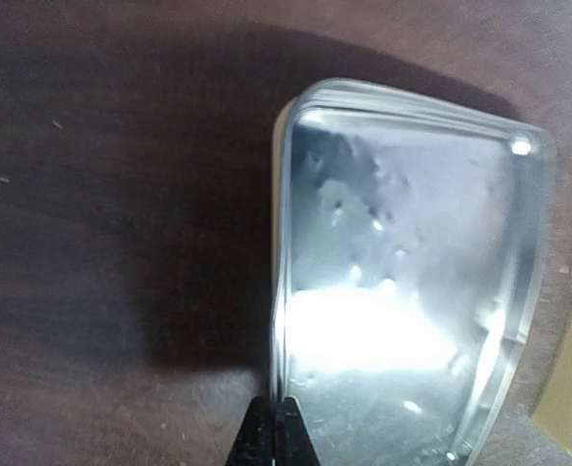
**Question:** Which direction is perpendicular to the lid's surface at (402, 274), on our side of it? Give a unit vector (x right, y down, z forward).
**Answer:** x=0.22, y=0.15, z=-0.96

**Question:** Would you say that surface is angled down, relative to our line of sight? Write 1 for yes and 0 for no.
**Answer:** 1

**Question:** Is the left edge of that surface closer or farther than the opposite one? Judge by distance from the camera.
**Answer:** Closer.

